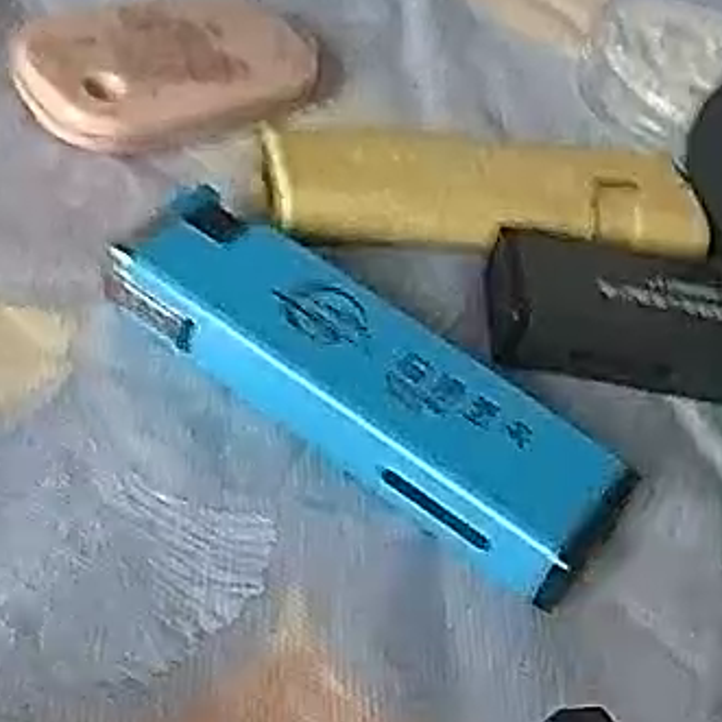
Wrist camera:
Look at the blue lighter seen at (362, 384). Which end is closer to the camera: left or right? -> The right end.
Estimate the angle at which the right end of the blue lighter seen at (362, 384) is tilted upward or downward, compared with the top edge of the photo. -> 34° downward.
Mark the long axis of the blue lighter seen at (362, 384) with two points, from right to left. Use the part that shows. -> (595, 547) and (126, 225)
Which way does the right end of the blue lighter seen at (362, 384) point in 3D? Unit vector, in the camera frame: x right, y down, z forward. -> (0.80, 0.54, -0.27)
